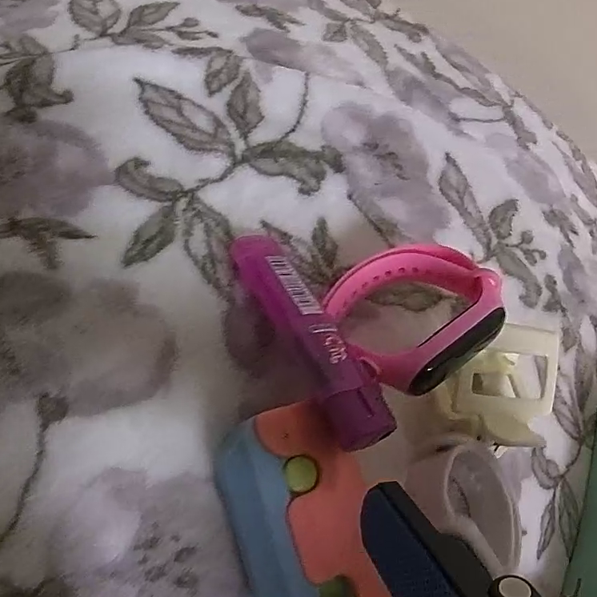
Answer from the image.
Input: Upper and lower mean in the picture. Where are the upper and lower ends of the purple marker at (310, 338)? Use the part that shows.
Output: (240, 236) and (375, 443)
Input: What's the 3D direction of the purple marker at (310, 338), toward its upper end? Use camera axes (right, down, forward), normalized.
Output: x=-0.49, y=-0.69, z=0.54
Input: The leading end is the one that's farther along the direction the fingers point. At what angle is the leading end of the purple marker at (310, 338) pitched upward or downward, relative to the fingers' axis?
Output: 37 deg up
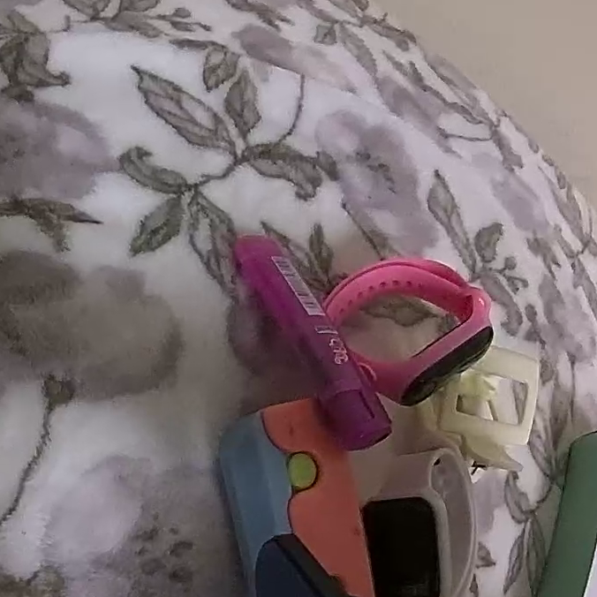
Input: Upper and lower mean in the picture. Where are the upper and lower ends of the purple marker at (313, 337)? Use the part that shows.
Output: (244, 234) and (373, 445)
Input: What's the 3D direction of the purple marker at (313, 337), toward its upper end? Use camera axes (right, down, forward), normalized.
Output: x=-0.48, y=-0.71, z=0.51
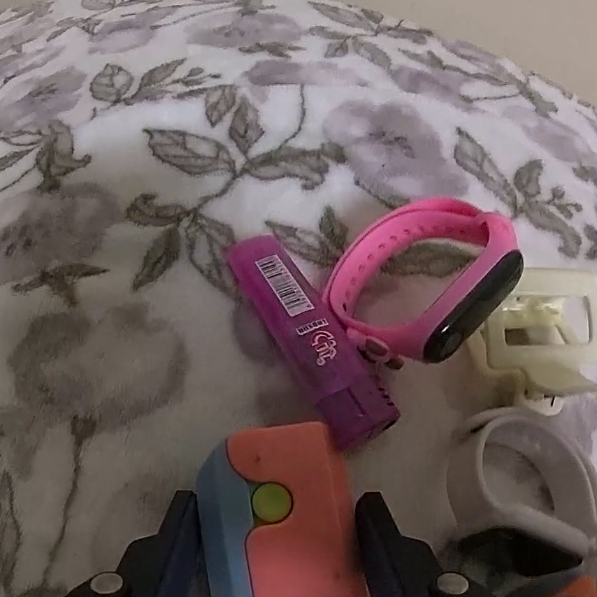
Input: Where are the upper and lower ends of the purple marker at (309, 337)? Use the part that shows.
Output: (243, 238) and (373, 437)
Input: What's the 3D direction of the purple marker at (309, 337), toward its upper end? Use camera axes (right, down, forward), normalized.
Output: x=-0.50, y=-0.74, z=0.44
